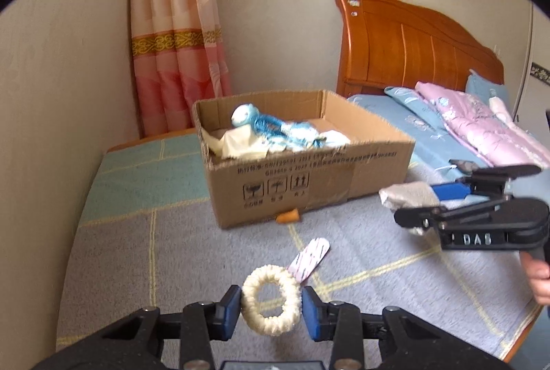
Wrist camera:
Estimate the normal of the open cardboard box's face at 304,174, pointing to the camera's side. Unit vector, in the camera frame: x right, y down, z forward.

(0.35, 0.55, -0.76)

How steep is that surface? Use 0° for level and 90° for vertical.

89 degrees.

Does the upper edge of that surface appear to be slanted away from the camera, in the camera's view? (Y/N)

N

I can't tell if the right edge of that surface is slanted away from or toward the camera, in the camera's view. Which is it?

Away.

